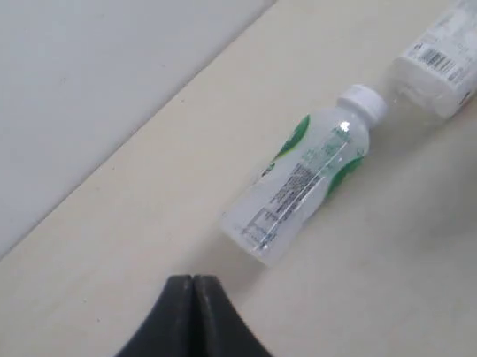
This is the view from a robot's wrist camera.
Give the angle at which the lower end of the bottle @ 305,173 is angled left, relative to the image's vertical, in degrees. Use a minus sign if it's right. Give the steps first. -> Ends: lower 243,248; upper 374,90
Result: 40
